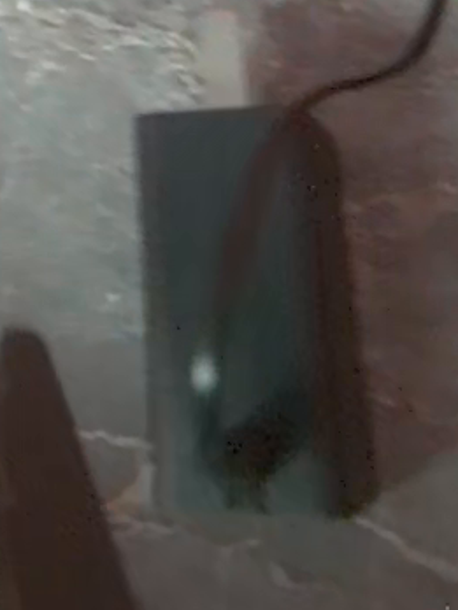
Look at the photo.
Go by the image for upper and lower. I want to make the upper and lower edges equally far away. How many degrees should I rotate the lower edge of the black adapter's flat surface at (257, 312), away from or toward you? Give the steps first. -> Normal (right, down, forward): [-0.19, -0.01, -0.98]
Result: Turn it away from me by 1°
